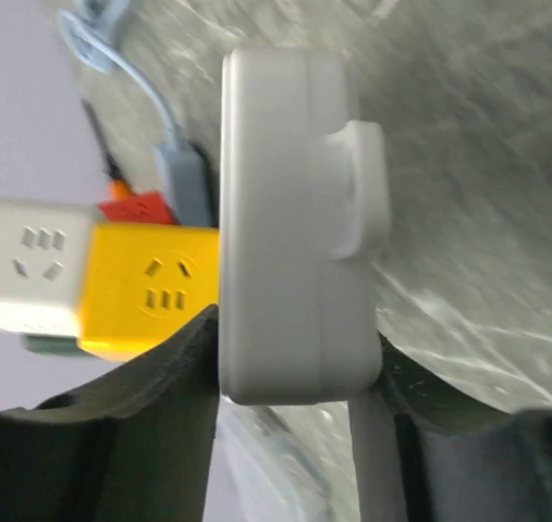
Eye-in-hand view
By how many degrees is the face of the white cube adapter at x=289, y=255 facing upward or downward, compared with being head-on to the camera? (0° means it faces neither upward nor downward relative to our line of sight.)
10 deg up
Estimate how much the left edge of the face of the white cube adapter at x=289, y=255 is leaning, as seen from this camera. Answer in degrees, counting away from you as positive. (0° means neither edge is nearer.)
-2
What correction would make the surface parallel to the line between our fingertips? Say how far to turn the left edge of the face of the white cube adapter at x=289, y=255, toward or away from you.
turn it 5 deg away from me
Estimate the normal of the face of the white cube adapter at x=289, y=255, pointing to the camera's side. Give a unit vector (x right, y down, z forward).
(0.01, -0.15, -0.99)
